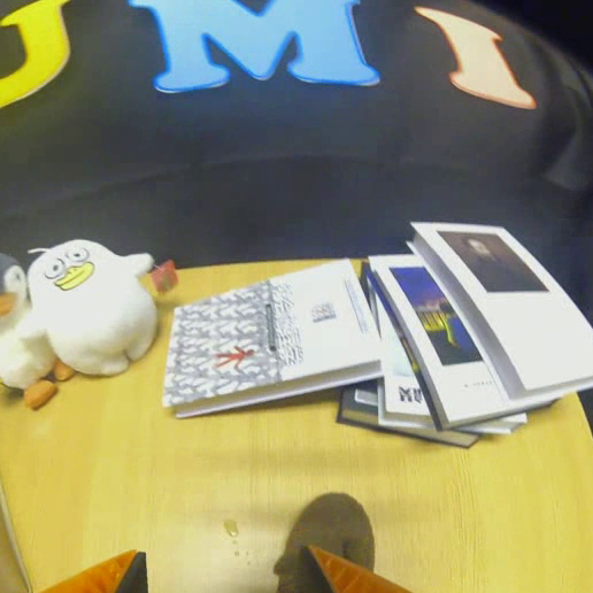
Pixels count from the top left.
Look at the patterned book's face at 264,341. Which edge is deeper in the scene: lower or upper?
the upper edge
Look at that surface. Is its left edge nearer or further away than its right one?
further away
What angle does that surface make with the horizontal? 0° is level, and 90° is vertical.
18 degrees
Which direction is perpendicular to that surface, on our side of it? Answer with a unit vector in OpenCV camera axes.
[-0.29, -0.71, -0.64]
